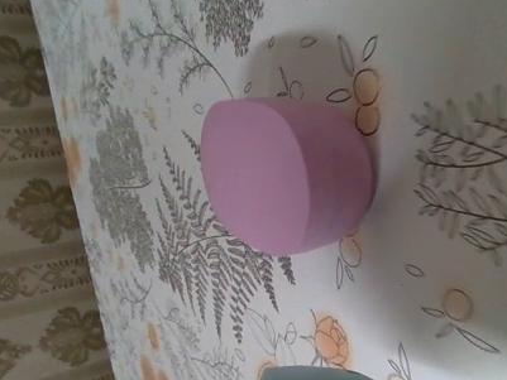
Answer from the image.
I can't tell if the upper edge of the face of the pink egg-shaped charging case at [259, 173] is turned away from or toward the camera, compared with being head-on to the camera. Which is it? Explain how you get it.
Normal (right, down, forward): (-0.86, 0.16, -0.49)
Result: toward the camera
